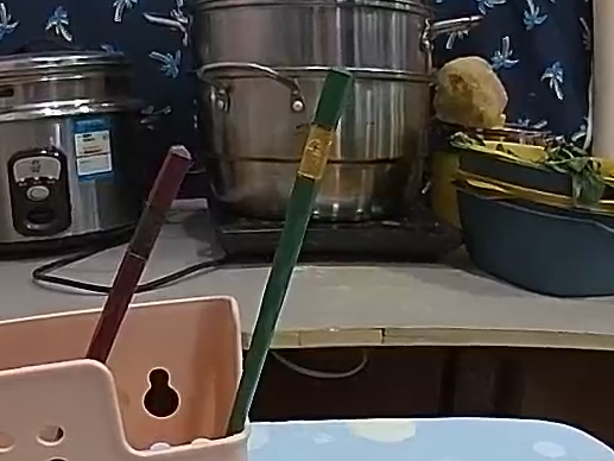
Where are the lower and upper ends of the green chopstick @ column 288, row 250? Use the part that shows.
column 233, row 433 and column 341, row 69

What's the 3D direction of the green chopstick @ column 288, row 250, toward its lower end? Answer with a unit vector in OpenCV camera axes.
[-0.28, 0.93, 0.25]

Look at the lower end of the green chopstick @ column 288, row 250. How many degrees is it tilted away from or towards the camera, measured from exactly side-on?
18 degrees away

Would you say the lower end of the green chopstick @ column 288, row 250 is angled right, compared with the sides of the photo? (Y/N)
N

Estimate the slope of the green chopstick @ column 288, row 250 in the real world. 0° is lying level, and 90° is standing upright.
73 degrees

